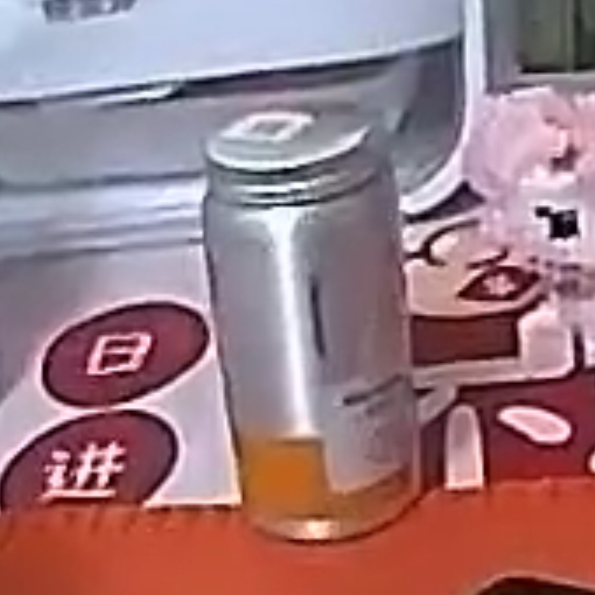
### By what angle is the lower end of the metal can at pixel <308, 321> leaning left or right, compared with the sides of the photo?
8° right.

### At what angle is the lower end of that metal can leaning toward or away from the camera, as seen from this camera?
23° away from the camera.

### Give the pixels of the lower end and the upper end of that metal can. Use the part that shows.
<340, 537> and <281, 105>

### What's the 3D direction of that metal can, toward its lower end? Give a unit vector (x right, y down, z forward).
(0.15, 0.91, 0.38)

